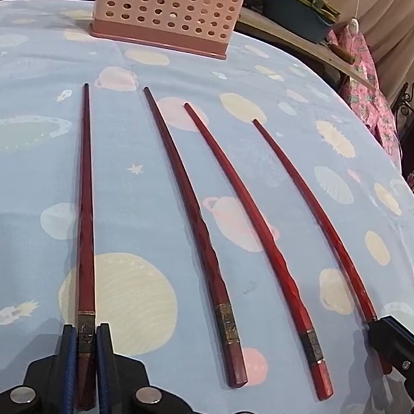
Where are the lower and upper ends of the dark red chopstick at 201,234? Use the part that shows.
239,386 and 144,87
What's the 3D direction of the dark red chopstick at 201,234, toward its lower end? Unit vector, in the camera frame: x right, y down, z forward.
x=0.28, y=0.76, z=-0.58
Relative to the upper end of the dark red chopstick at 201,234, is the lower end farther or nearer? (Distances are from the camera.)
nearer
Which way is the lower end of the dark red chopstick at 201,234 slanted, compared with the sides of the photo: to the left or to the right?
to the right
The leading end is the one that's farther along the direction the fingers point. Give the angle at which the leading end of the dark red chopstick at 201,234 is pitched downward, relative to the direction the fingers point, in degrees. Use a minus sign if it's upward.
-42
